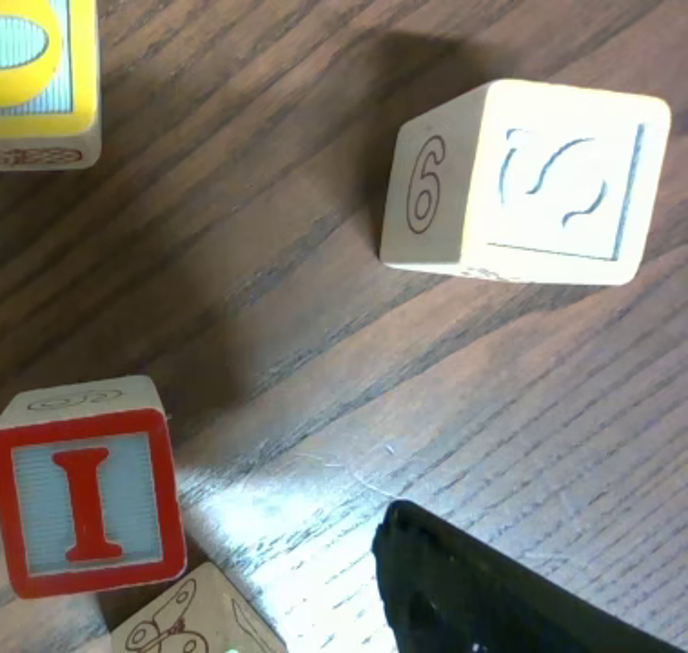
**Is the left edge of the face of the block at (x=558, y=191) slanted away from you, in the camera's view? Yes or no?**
no

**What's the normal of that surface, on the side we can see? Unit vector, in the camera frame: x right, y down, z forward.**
[0.35, 0.12, -0.93]

